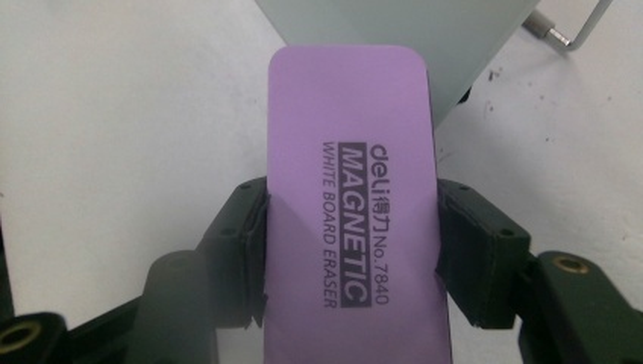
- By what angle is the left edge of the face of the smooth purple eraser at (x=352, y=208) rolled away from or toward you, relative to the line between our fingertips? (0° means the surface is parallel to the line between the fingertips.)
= Away by 2°.
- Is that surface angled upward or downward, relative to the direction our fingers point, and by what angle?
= Up by 27°.
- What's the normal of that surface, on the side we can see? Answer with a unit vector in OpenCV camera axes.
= (-0.02, -0.16, -0.99)
